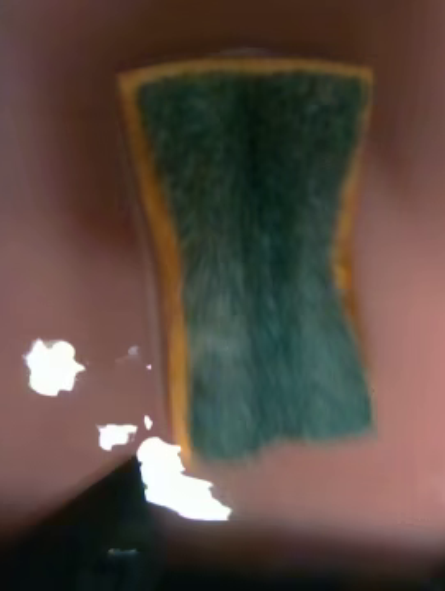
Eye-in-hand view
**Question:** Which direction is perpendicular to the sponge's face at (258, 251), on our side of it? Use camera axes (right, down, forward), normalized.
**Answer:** (-0.02, 0.34, -0.94)

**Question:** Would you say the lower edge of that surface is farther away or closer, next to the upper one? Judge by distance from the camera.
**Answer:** Farther away.

